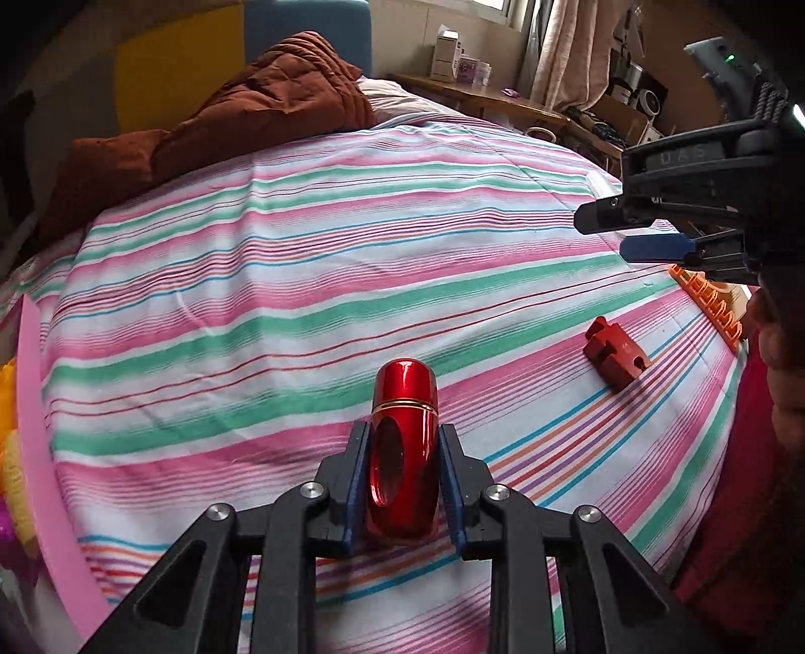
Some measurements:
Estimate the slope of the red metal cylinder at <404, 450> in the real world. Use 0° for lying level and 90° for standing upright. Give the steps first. Ends: lower <402, 541>; upper <406, 358>
Axis, upper to lower (right, down, forward): [-0.02, 0.74, -0.68]
Up: [0.12, -0.64, -0.76]
Result: 2°
